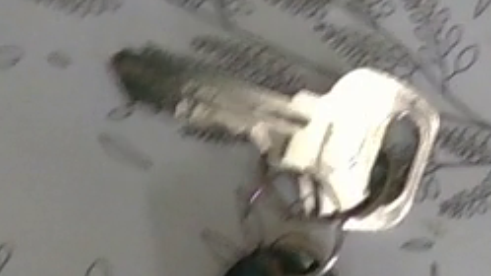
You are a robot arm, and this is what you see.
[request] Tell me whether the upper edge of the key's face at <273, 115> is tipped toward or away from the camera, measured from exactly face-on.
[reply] Away
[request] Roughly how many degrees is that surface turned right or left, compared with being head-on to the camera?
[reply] Right by 4 deg
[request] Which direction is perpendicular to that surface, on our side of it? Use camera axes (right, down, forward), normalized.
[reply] [0.03, -0.15, -0.99]
